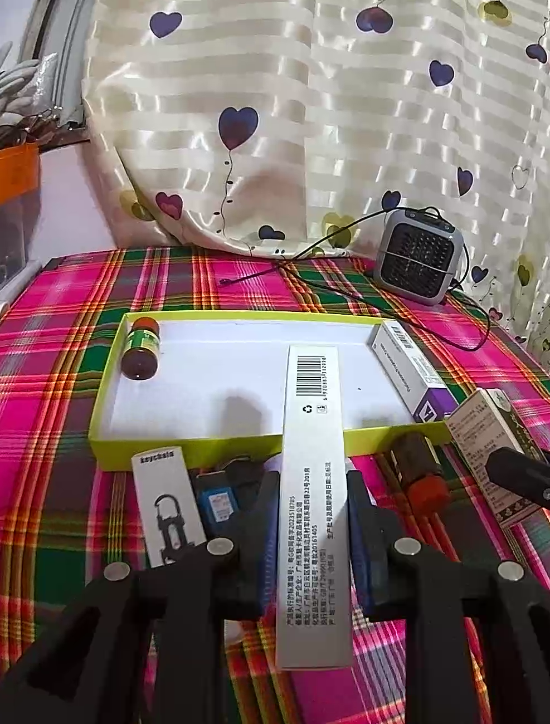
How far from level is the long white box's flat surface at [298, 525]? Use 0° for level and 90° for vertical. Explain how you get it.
Normal (right, down, forward): [-0.01, -0.72, -0.70]
Up: [0.12, -0.79, -0.61]
Result: 10 degrees.
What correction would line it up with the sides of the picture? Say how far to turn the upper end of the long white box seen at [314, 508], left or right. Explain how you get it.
Ends: upper [312, 343]; lower [315, 669]
Result: Turn it 1 degree right.
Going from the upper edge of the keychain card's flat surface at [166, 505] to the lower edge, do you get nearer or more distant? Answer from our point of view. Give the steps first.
Normal (right, down, forward): [0.11, -0.78, -0.61]
Result: Nearer.
